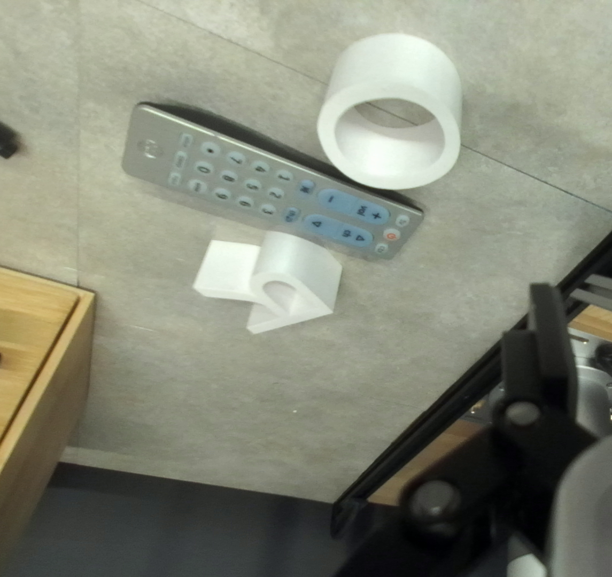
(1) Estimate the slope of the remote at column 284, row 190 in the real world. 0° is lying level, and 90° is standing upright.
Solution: 3 deg.
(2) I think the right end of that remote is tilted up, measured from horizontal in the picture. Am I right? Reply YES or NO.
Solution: NO
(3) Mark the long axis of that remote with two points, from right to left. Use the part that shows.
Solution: column 414, row 240 and column 126, row 130
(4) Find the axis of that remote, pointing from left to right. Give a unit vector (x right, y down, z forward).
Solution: (0.94, 0.30, 0.19)
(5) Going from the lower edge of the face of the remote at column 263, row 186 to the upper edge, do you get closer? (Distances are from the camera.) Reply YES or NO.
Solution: YES
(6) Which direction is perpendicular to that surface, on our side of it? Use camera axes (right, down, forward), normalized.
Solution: (-0.10, 0.78, -0.62)
